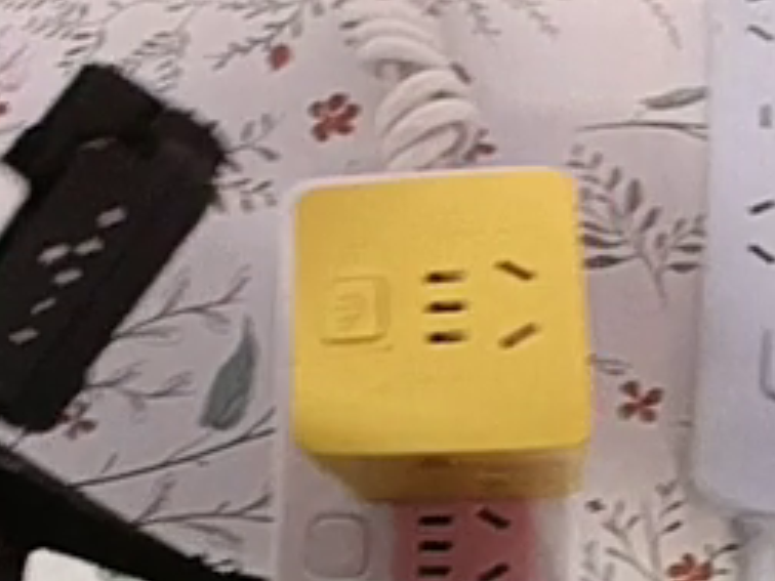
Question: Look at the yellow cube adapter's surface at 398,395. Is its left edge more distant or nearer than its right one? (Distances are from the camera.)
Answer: More distant

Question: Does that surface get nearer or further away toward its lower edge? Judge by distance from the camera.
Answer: Nearer

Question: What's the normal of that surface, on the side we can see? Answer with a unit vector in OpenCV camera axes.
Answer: (-0.17, -0.34, -0.92)

